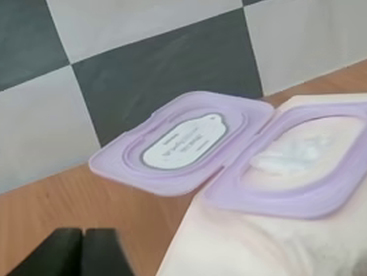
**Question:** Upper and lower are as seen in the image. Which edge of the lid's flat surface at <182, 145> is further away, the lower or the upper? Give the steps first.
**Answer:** Normal (right, down, forward): (-0.11, -0.87, -0.47)
Result: upper

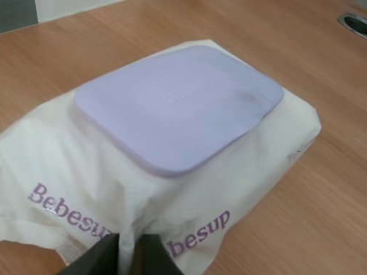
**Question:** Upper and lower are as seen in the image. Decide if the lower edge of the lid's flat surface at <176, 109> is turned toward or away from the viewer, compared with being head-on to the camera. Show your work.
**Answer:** Normal (right, down, forward): (0.26, -0.68, -0.68)
Result: toward

